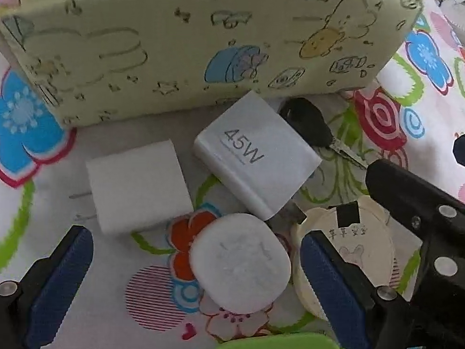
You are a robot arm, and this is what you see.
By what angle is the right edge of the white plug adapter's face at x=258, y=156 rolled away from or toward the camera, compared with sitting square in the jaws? 4 degrees away from the camera.
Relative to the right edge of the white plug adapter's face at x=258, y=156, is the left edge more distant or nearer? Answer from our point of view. Nearer.
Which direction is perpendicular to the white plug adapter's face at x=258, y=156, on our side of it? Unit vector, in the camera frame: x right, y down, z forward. [0.20, -0.23, -0.95]
